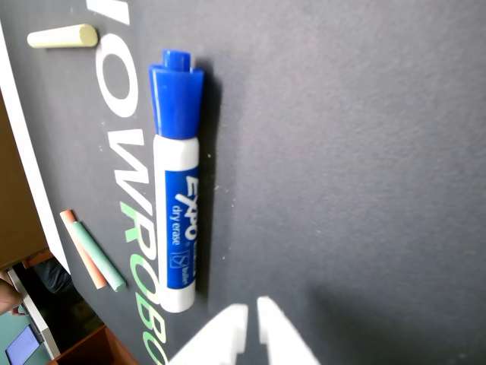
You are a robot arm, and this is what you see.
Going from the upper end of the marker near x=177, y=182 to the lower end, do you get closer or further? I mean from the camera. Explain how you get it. Ends: lower x=178, y=312; upper x=175, y=50
Axis, upper to lower (right, down, forward): (-0.11, 0.88, 0.45)
Result: further
